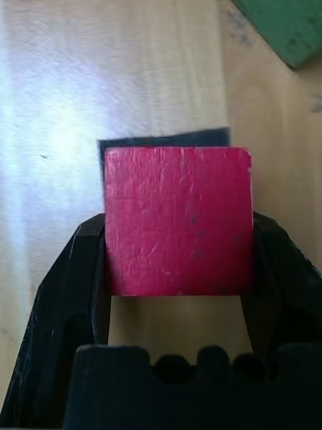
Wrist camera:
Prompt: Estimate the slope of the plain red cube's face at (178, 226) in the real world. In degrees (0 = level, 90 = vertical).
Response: 1 deg.

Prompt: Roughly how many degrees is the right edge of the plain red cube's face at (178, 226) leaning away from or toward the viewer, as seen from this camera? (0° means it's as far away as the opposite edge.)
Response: Away by 6 deg.

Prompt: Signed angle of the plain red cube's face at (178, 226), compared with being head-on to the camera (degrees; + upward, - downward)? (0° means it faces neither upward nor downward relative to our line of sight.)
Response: -2

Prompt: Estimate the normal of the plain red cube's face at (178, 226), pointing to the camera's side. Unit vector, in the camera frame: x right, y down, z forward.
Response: (0.07, 0.00, -1.00)

